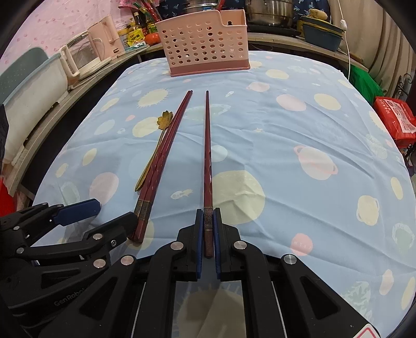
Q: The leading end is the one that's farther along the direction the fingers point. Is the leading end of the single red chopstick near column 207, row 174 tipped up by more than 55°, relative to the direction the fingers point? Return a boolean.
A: False
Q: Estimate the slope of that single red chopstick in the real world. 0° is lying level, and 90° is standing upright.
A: 3°.
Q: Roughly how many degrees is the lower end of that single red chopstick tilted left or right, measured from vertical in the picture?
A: 1° right.
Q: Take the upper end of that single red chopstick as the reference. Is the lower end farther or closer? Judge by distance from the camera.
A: Closer.
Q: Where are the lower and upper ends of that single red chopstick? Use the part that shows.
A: column 208, row 258 and column 207, row 90
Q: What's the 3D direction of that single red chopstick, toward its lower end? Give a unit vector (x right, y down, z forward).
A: x=0.01, y=0.79, z=-0.62
